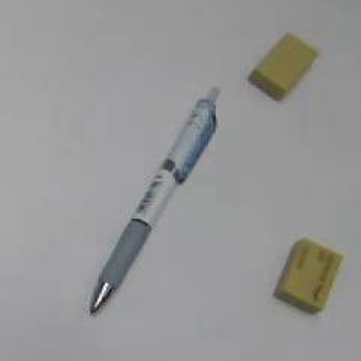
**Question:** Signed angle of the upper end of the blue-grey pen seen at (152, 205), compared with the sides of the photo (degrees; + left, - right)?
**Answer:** -31

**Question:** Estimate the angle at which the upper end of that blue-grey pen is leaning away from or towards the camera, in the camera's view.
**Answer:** 26 degrees away

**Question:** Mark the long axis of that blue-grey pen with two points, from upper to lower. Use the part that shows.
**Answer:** (221, 90) and (89, 312)

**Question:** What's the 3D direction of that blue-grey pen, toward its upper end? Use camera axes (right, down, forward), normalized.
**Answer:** x=0.42, y=-0.78, z=0.47

